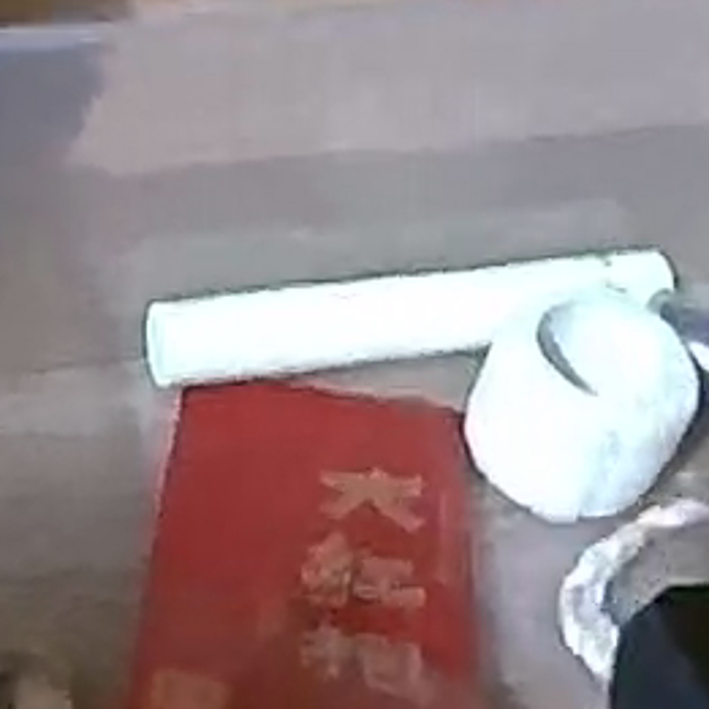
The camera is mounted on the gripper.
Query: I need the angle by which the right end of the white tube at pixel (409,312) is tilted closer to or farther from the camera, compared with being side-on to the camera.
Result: 23° farther
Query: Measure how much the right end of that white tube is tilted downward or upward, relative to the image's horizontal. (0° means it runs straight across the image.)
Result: 10° up
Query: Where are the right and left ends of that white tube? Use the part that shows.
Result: (673,264) and (144,358)
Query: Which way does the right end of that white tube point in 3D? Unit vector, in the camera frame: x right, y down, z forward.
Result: x=0.92, y=-0.17, z=0.35
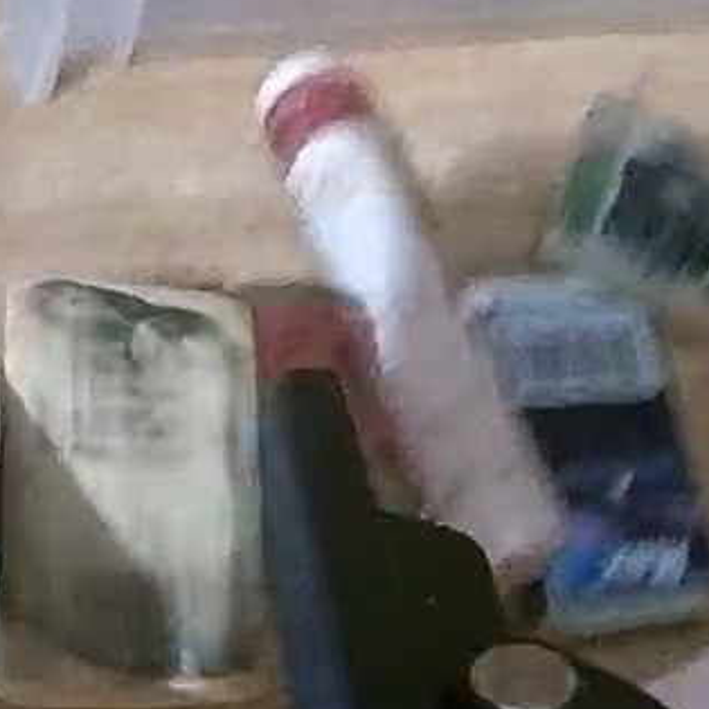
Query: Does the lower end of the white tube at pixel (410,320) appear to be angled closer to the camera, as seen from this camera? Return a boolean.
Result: True
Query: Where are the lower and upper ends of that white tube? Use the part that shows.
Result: (525,583) and (290,57)
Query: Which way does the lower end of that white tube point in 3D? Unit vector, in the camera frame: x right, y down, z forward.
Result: x=0.34, y=0.82, z=-0.46
